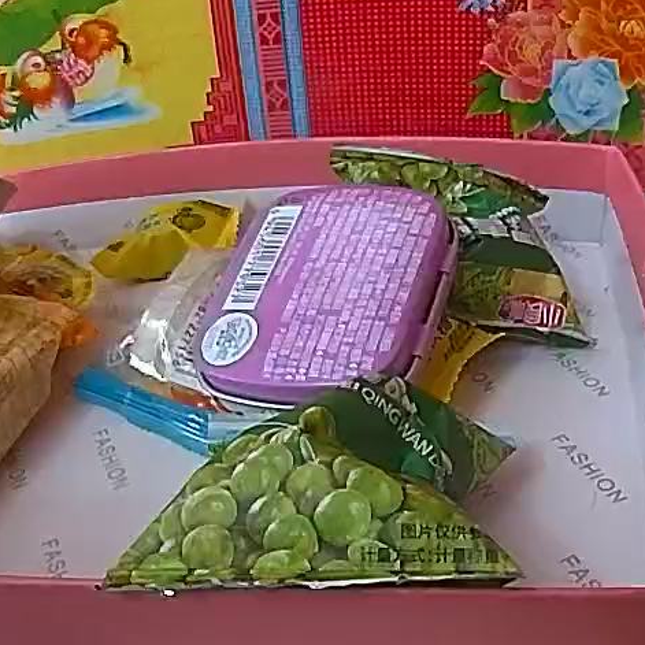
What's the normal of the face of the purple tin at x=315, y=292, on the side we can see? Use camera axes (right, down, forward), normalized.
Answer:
(-0.26, -0.62, -0.74)
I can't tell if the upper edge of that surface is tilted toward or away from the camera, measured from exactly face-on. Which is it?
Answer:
Away from the camera.
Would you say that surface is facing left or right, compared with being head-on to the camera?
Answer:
Left.
